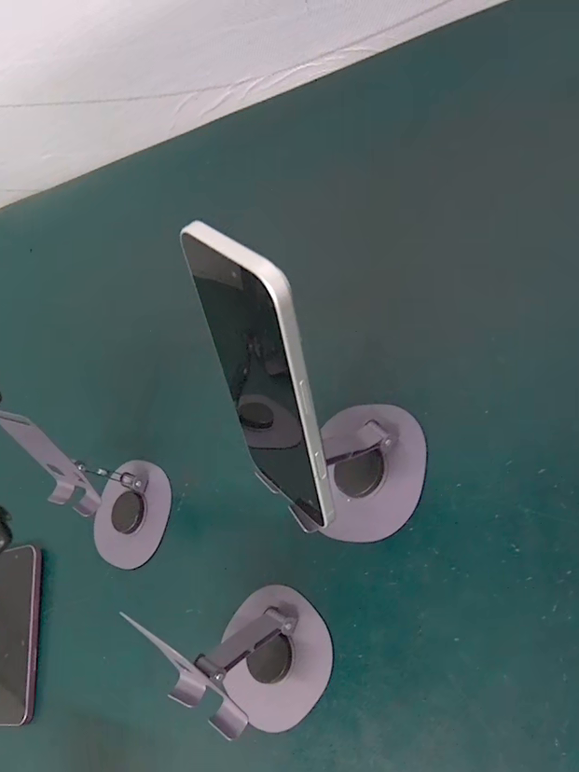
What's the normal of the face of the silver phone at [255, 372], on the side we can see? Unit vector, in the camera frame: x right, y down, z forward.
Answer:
[-0.75, 0.53, -0.39]
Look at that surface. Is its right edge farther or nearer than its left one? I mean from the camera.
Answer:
Nearer.
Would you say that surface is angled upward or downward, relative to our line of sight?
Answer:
Downward.
